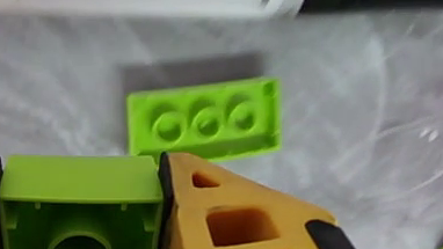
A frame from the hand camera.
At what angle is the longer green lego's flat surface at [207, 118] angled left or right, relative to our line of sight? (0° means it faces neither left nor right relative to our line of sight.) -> Right by 21 deg.
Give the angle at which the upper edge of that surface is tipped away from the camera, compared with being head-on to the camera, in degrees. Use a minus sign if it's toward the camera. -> -11
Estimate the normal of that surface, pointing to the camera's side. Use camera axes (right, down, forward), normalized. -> (0.38, 0.19, -0.91)
